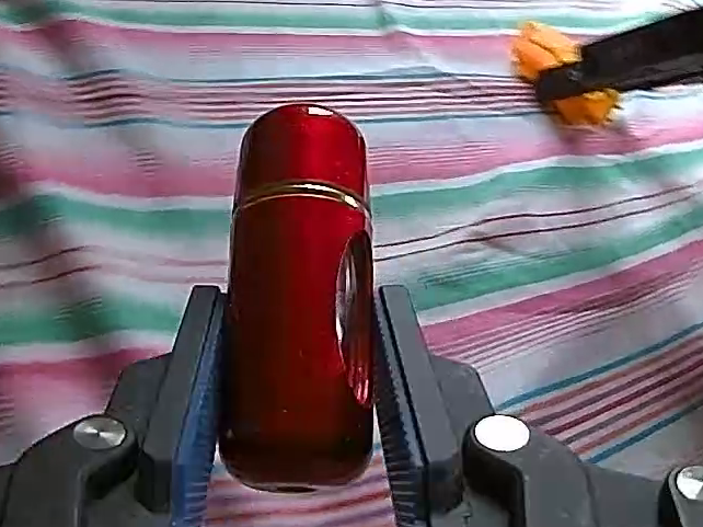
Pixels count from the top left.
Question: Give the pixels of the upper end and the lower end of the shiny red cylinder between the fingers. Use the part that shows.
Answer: (299, 103) and (300, 490)

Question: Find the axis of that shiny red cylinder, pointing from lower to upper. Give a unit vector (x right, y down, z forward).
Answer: x=-0.04, y=-0.91, z=0.42

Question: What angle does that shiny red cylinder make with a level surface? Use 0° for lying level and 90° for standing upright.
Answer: 13 degrees.

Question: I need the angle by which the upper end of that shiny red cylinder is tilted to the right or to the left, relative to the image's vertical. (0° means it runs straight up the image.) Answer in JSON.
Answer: {"direction": "none", "degrees": 0}

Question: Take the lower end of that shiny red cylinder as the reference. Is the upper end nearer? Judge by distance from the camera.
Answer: No.

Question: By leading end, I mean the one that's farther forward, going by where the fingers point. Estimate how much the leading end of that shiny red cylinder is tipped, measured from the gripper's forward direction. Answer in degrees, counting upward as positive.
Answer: 38

